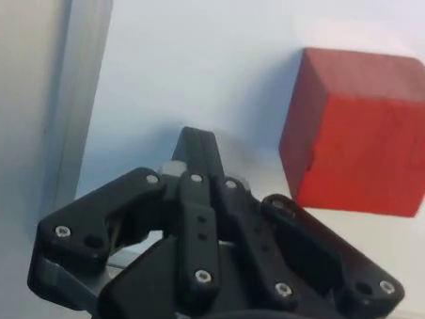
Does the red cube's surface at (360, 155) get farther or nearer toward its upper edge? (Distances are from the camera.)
Nearer
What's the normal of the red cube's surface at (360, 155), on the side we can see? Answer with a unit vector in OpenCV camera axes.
[0.02, 0.45, -0.89]
